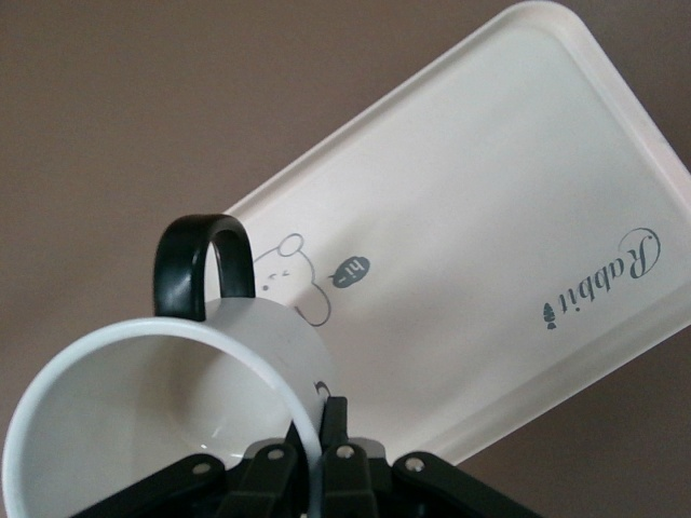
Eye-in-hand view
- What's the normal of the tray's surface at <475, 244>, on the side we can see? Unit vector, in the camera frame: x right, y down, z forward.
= (-0.11, 0.02, -0.99)
